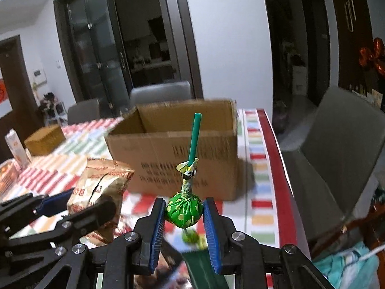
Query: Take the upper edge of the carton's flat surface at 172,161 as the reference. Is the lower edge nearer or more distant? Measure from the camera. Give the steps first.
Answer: Normal (right, down, forward): [-0.21, 0.57, -0.80]
Result: more distant
